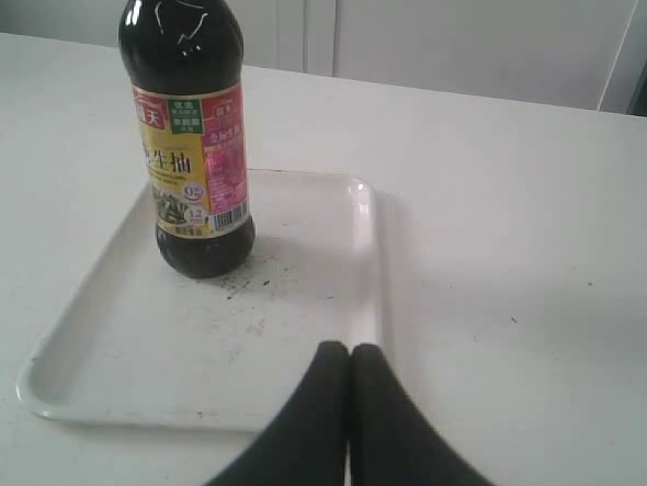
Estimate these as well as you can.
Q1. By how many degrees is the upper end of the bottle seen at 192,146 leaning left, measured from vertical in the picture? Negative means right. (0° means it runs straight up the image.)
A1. 8

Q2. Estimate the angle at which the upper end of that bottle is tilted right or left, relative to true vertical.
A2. 0 degrees.

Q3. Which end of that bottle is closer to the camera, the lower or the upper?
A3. Upper.

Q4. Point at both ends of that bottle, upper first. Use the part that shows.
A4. 172,0 and 210,277

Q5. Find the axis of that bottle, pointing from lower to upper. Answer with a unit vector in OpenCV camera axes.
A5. [0.02, -0.81, -0.59]

